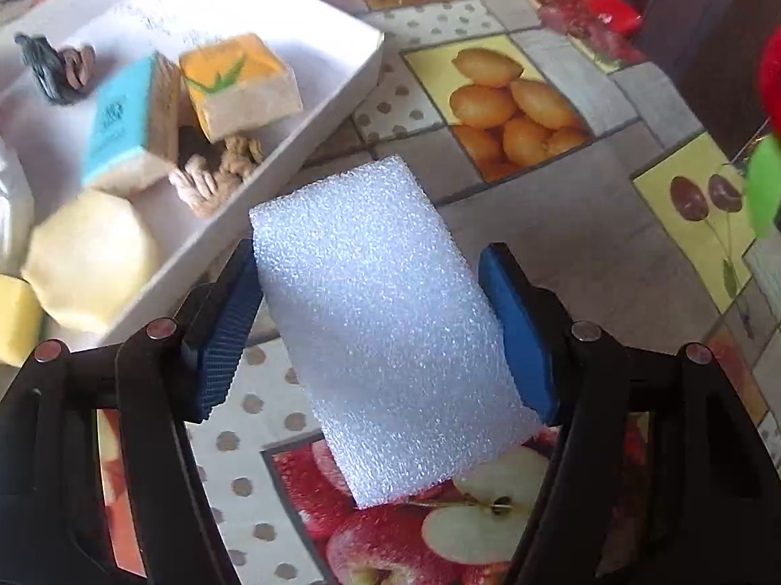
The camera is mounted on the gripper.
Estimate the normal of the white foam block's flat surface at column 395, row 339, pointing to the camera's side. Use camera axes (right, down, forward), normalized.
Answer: [-0.04, -0.25, -0.97]
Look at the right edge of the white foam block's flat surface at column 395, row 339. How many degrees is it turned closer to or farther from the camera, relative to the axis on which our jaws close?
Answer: Closer by 6 deg.
